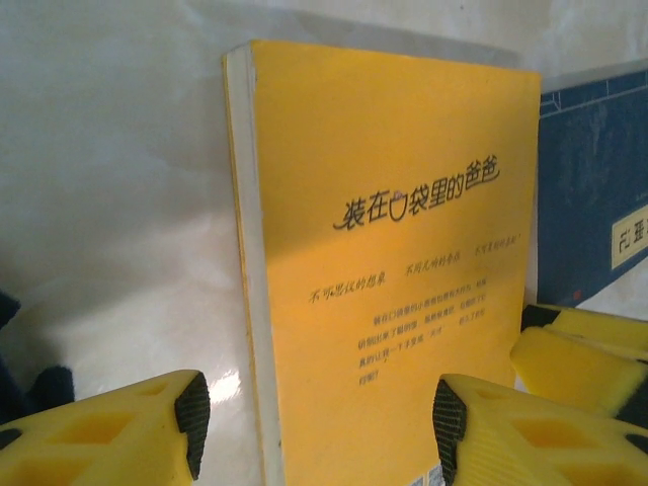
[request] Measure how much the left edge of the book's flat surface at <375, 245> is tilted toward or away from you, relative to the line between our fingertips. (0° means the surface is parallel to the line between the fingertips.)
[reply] 33 degrees toward me
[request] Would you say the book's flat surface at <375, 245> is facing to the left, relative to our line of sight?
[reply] No
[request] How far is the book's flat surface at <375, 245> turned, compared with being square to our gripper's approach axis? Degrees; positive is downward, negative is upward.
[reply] -14
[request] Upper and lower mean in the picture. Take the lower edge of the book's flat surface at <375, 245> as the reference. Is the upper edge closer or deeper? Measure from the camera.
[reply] Closer
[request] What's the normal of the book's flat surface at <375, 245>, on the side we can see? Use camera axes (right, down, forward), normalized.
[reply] [0.55, 0.18, -0.81]
